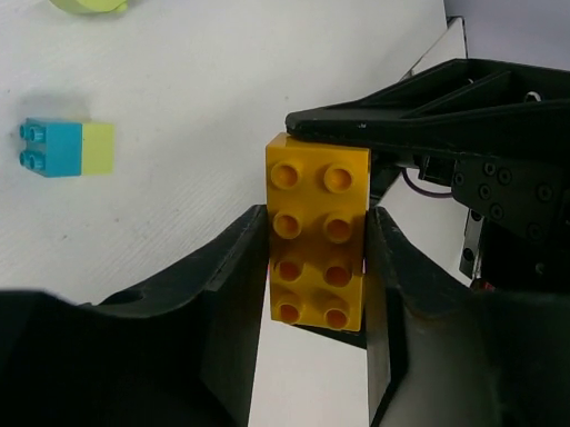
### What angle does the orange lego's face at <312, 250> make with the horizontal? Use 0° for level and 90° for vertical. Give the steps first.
Normal (right, down, forward): (-0.22, 0.35, -0.91)
Up: (0.73, 0.22, -0.65)
Result: 60°.

